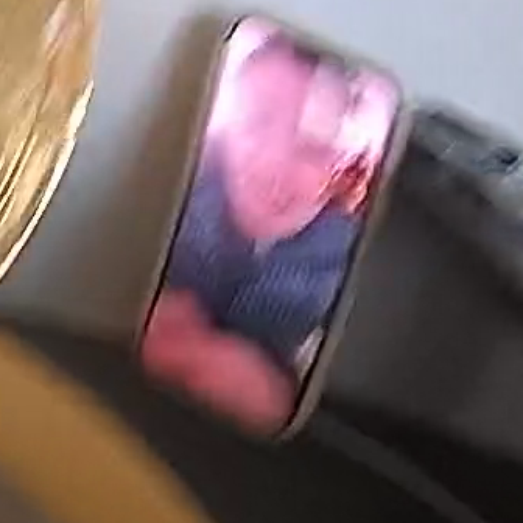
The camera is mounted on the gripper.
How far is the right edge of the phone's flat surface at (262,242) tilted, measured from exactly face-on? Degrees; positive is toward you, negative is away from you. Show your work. Normal (right, down, forward): (-0.12, 0.05, -0.99)
Result: 7
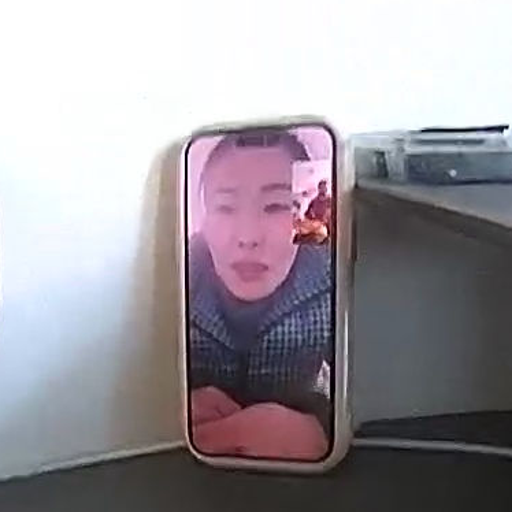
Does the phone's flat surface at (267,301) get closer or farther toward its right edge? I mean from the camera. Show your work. Normal (right, down, forward): (-0.45, -0.02, -0.89)
Result: Closer
